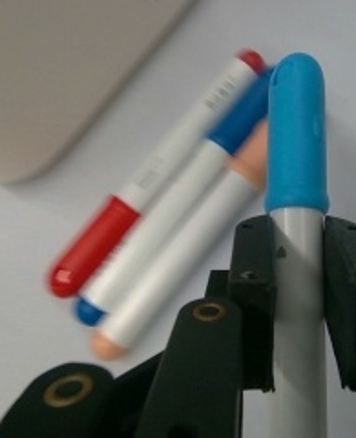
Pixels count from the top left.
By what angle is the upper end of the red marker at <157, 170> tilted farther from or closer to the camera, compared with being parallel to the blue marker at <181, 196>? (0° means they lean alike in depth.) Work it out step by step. Ends: upper <257, 52>; lower <54, 293>
Axis, lower to upper (right, down, forward): [0.63, -0.78, 0.03]
Other ends: upper <276, 76>; lower <83, 322>
Other axis, lower to upper: [0.61, -0.79, 0.03]
Result: 0°
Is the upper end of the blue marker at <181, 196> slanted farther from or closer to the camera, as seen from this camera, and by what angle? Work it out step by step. Ends: upper <276, 76>; lower <83, 322>
Axis, lower to upper (right, down, forward): [0.61, -0.79, 0.03]
Result: Farther from the camera by 5°
